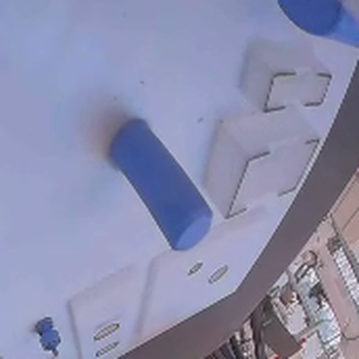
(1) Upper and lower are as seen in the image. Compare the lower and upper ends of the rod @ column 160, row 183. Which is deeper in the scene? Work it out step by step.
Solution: Ends: lower column 200, row 237; upper column 115, row 133
Axis, upper to lower (right, down, forward): x=0.64, y=0.64, z=-0.42
Result: the upper end
